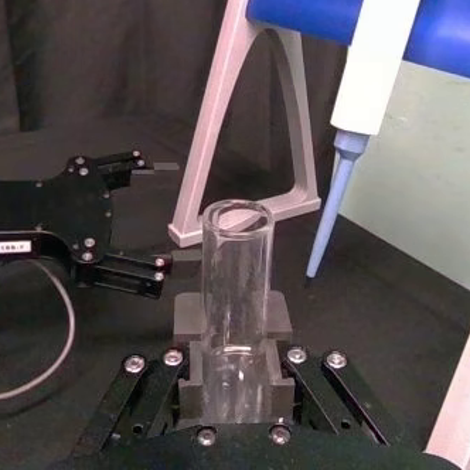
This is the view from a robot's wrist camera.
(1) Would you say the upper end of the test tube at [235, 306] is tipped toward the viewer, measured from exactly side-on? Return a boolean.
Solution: true
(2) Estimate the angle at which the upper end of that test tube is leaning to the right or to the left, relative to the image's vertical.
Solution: right by 1 degree
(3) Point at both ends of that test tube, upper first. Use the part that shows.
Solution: [237, 200] and [233, 424]
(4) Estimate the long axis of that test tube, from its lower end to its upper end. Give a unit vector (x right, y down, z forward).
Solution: x=0.02, y=-0.93, z=-0.38
